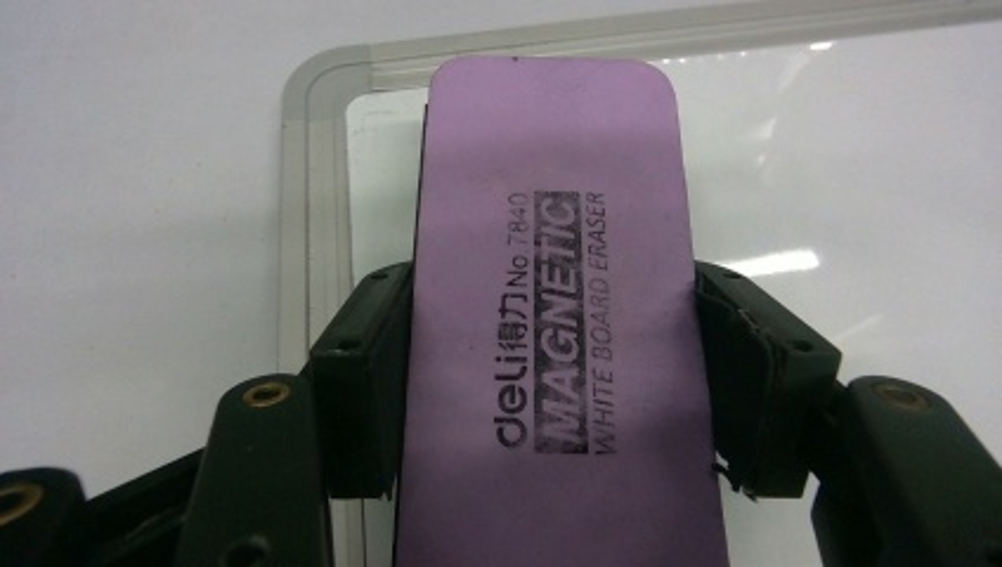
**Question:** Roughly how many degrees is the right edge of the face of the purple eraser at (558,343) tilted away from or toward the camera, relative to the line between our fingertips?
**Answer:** Away from the camera by 1 degree.

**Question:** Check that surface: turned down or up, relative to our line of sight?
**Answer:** Up.

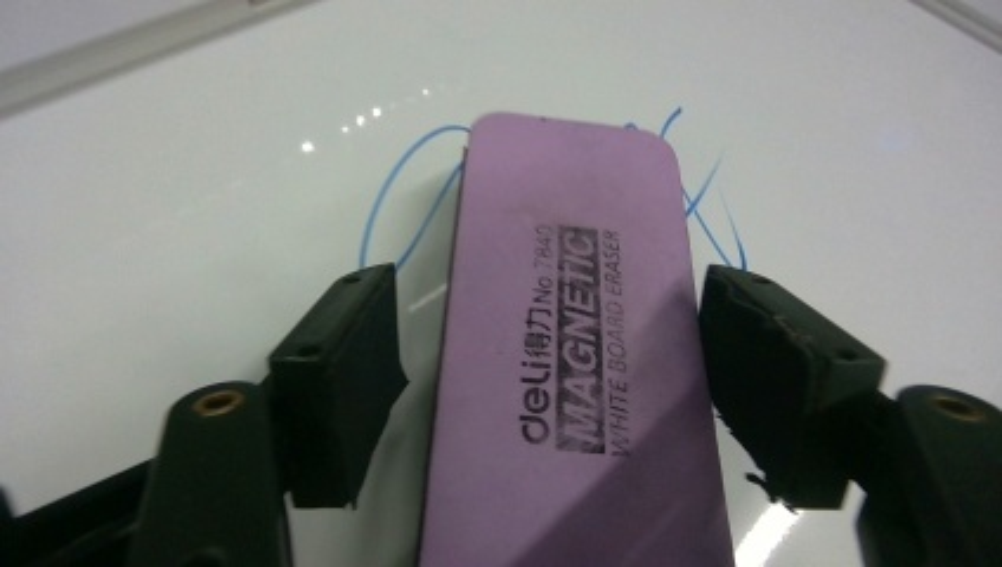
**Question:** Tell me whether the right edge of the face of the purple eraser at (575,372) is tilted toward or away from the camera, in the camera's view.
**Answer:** Away from the camera.

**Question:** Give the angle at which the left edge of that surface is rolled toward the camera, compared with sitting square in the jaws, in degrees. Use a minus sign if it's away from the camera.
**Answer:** 5

